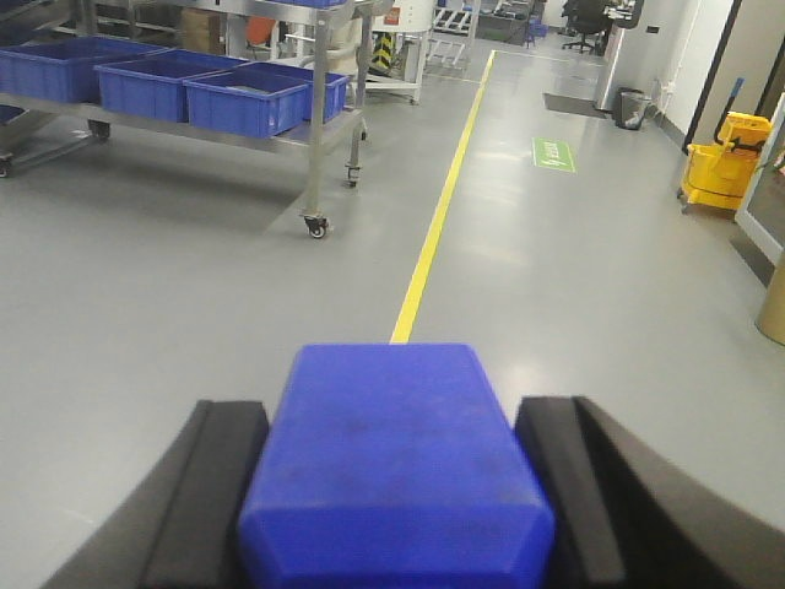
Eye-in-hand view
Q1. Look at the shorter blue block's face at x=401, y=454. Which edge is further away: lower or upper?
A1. the upper edge

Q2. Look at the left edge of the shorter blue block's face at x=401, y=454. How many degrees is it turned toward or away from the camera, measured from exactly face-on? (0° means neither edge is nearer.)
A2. toward the camera by 3 degrees

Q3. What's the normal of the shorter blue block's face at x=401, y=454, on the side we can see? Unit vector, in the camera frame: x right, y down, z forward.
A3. (0.03, -0.90, -0.44)

